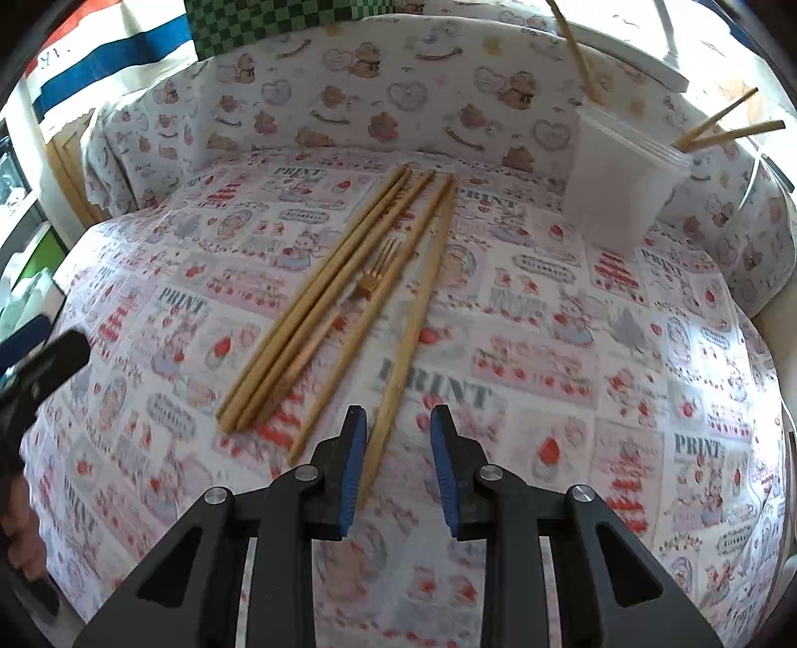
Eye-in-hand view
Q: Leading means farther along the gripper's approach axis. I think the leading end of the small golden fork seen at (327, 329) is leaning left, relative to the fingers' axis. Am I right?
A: No
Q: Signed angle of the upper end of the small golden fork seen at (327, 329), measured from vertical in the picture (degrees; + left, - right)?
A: -39
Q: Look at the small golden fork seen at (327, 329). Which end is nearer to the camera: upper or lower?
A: Lower
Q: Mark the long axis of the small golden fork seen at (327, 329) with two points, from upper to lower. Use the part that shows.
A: (401, 242) and (257, 419)
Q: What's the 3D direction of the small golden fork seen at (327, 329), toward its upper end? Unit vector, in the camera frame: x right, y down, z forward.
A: (0.50, -0.72, 0.48)
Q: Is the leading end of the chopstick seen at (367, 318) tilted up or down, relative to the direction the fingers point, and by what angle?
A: Up by 44°
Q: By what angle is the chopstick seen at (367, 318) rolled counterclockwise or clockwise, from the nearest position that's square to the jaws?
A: Clockwise by 30°
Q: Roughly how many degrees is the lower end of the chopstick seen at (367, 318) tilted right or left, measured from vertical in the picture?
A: Left by 29°
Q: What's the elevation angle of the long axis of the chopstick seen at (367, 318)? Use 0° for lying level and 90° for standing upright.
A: 0°
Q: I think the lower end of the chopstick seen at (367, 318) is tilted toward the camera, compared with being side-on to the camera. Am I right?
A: Yes
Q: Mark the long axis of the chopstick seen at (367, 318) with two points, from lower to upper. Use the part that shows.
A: (289, 464) and (451, 176)
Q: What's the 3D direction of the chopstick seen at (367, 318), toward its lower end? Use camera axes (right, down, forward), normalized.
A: (-0.38, 0.77, -0.51)
